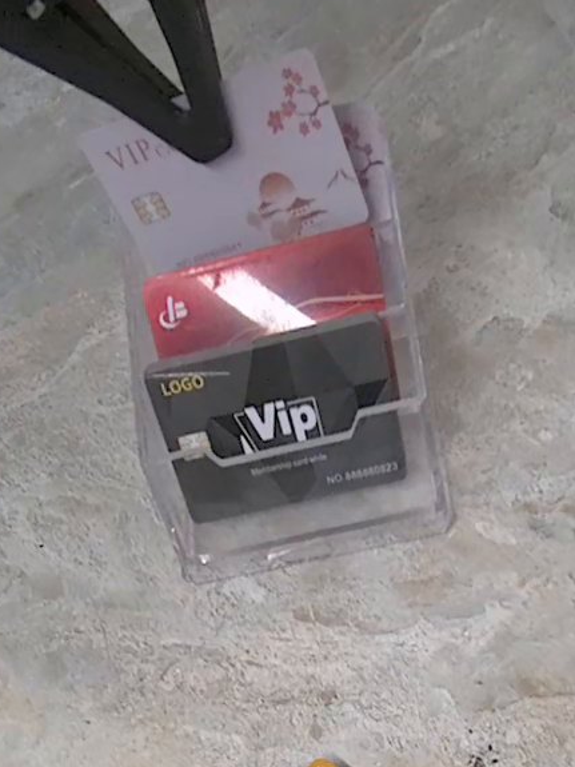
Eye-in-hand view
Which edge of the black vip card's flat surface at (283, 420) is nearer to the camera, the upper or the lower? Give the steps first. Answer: Normal (right, down, forward): [-0.08, 0.32, -0.94]
Result: the upper edge
